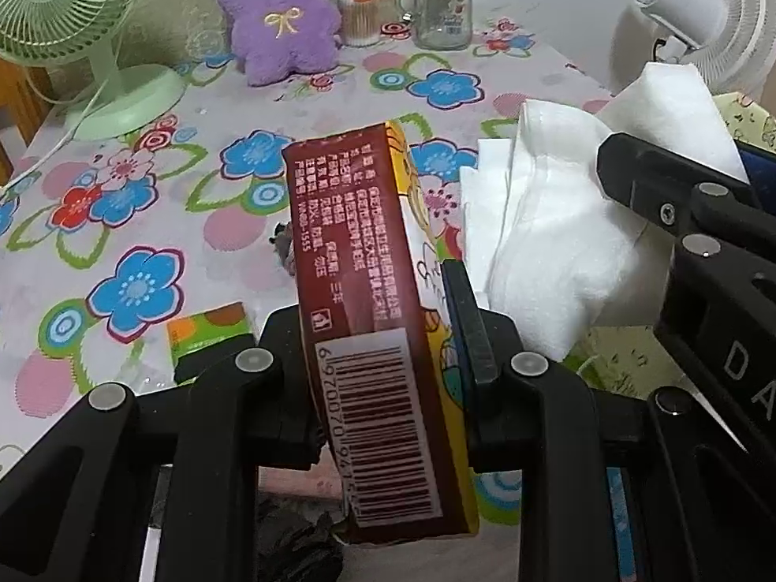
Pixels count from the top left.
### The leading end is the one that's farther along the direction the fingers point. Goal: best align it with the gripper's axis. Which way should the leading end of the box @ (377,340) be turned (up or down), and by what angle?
Turn it down by 44°

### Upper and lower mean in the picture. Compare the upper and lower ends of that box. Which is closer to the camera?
Lower

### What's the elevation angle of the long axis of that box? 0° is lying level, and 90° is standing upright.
26°

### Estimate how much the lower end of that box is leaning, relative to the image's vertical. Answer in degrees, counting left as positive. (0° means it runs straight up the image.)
-11

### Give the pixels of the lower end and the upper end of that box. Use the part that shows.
(421,544) and (339,131)

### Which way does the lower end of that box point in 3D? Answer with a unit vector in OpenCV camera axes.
x=0.19, y=0.96, z=-0.22

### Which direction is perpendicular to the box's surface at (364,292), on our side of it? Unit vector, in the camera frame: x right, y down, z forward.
x=-0.13, y=-0.22, z=-0.97

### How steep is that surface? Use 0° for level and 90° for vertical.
25°

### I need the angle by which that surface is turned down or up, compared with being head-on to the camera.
Up by 13°

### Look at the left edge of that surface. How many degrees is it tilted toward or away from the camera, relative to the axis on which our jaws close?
Away by 9°

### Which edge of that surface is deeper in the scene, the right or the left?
Left

